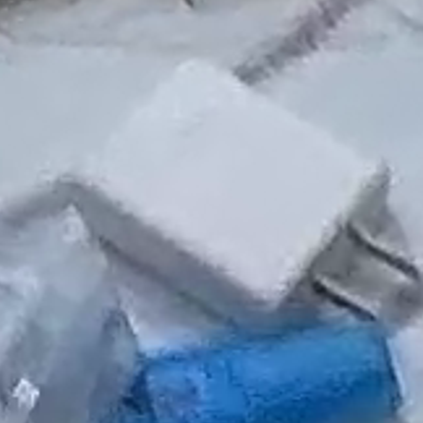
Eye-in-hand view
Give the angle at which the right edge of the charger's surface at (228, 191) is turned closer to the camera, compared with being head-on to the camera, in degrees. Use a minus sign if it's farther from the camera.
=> 5
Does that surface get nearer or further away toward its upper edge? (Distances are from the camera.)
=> further away
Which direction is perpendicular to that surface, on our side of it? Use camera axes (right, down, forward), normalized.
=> [-0.08, -0.47, -0.88]
